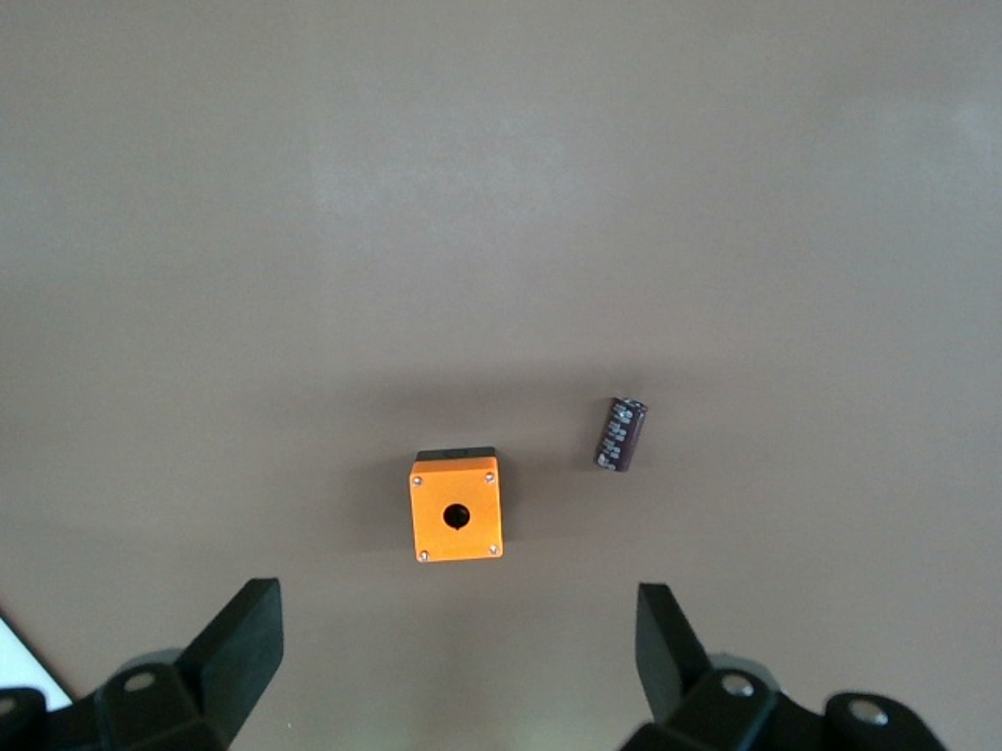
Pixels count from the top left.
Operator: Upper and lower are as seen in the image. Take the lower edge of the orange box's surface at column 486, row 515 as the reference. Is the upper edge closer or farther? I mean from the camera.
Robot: closer
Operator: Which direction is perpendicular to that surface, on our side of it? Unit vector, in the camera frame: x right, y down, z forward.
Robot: (0.01, 0.19, -0.98)
